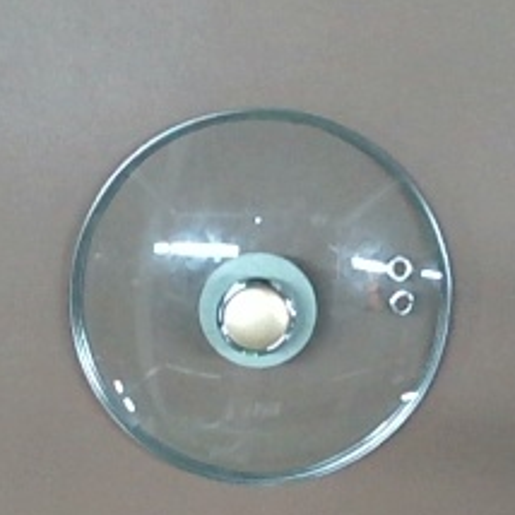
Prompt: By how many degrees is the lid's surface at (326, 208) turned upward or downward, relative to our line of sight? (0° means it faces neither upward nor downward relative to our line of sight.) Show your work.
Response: Normal (right, down, forward): x=-0.03, y=0.10, z=-0.99
Result: Down by 3 degrees

